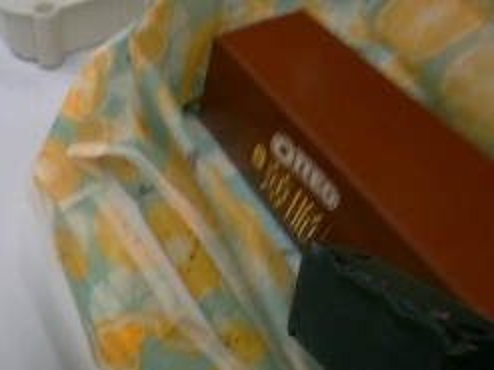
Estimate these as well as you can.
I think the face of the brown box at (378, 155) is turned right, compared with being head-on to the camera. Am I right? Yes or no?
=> yes
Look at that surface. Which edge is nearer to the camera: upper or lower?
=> lower
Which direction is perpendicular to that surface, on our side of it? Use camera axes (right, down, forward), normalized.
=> [0.21, -0.63, -0.75]
